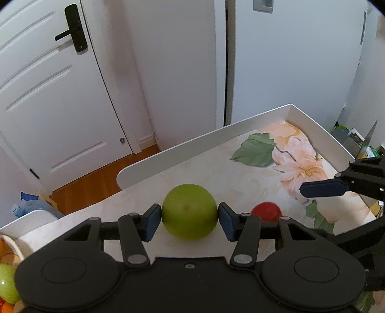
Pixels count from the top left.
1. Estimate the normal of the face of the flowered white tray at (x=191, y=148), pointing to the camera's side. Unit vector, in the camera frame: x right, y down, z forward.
[0.43, 0.59, -0.69]
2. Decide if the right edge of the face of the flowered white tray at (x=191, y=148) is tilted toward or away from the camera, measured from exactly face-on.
Away
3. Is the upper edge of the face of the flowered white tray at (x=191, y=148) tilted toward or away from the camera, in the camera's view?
Toward
